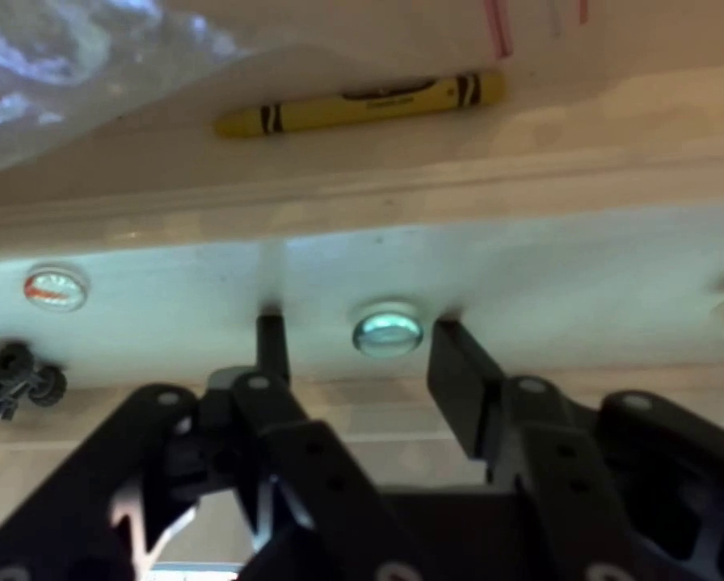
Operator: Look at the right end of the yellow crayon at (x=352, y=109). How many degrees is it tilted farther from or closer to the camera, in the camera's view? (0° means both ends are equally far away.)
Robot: closer by 1 deg
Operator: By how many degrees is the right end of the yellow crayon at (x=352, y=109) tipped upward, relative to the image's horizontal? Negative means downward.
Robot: 8
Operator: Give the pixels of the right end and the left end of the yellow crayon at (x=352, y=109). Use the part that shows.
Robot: (x=506, y=87) and (x=212, y=128)
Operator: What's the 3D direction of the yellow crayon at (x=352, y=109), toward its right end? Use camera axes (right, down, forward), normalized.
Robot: x=1.00, y=-0.08, z=-0.02
